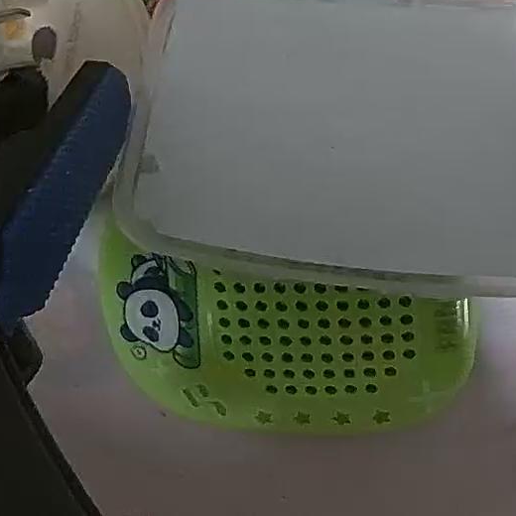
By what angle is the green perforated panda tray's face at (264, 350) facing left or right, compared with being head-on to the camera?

13 degrees left

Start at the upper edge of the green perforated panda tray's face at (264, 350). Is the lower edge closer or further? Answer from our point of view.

further

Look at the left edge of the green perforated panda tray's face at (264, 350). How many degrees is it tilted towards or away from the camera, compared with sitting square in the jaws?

5 degrees away from the camera

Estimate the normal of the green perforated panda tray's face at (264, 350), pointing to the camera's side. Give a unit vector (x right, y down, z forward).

[-0.22, 0.26, -0.94]

